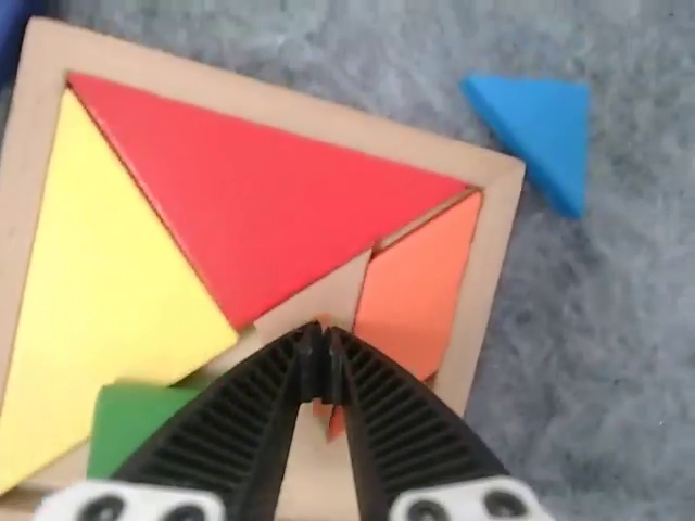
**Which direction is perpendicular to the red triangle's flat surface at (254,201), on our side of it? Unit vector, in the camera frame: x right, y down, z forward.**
x=0.17, y=0.13, z=-0.98

